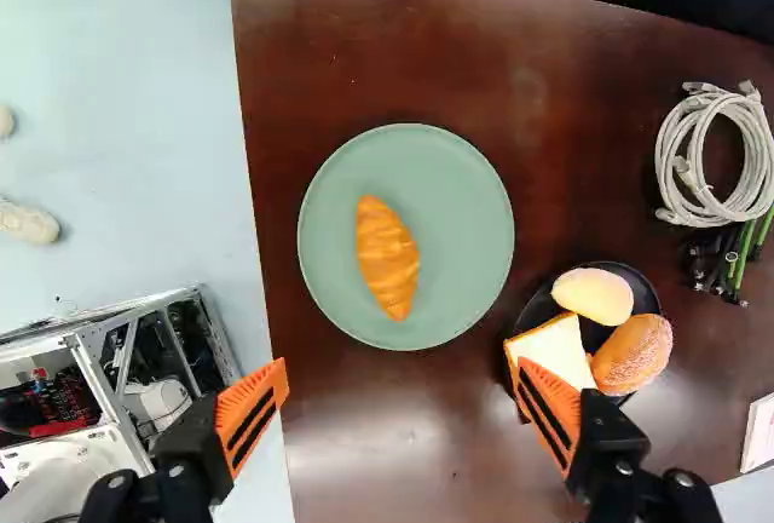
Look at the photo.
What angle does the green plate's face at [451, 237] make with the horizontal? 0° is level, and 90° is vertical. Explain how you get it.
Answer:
Normal (right, down, forward): x=0.11, y=0.09, z=-0.99
Up: x=0.14, y=0.09, z=-0.99
Result: 1°
